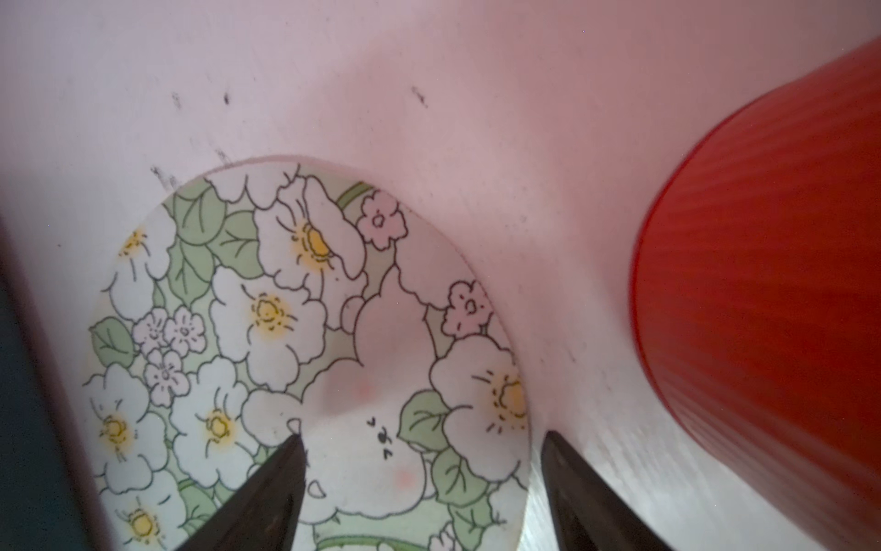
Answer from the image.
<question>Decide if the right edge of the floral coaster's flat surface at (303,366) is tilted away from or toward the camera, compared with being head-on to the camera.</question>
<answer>toward</answer>
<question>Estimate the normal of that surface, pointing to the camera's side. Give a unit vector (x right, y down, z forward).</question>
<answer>(-0.14, 0.04, -0.99)</answer>
